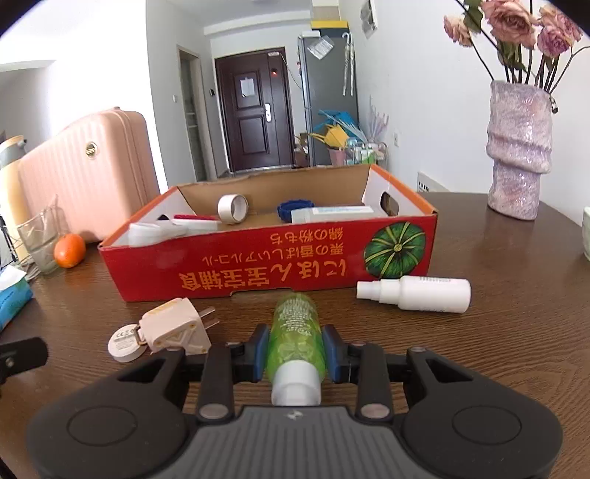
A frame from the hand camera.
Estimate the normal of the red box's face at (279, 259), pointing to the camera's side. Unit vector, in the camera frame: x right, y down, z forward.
[0.02, 0.50, -0.87]
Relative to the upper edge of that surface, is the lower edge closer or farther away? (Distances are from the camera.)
farther away
